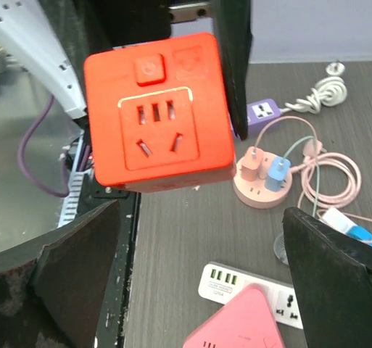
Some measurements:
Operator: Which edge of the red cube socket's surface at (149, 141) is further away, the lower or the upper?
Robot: upper
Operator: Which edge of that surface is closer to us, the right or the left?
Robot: right
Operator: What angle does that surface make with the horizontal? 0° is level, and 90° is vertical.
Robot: 24°
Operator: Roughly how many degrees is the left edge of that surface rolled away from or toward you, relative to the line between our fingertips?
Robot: away by 6°
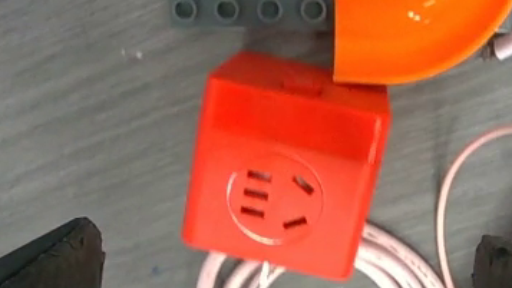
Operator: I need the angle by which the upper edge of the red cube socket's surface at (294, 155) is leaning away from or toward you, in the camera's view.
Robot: toward by 17°
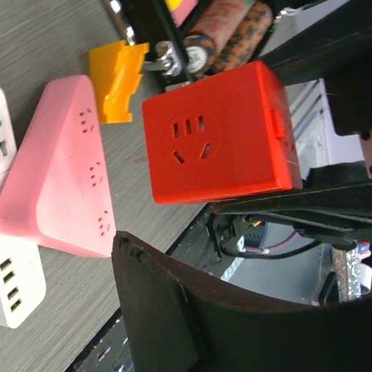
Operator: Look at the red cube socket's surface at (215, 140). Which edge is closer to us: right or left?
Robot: right
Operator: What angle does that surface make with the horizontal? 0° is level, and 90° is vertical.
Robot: 82°
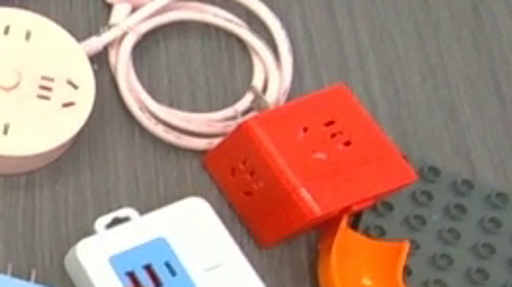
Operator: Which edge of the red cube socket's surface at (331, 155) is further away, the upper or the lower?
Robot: upper
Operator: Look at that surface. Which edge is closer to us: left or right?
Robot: left
